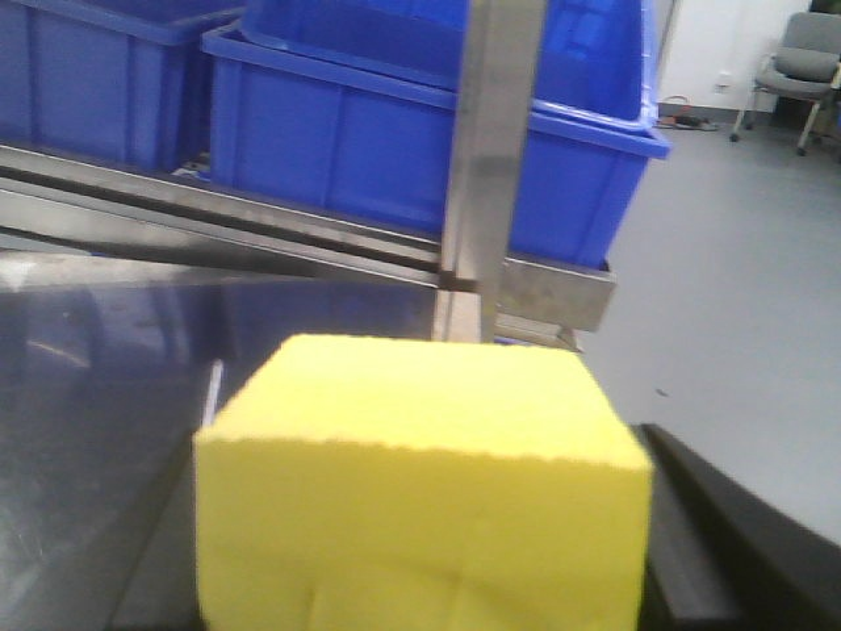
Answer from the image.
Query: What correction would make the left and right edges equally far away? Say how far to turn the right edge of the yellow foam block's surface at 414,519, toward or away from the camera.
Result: turn it away from the camera by 4°
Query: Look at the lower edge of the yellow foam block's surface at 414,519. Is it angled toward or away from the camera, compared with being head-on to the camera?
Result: away
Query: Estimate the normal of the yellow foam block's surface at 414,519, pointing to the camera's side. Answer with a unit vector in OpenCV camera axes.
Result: [-0.04, 0.31, -0.95]
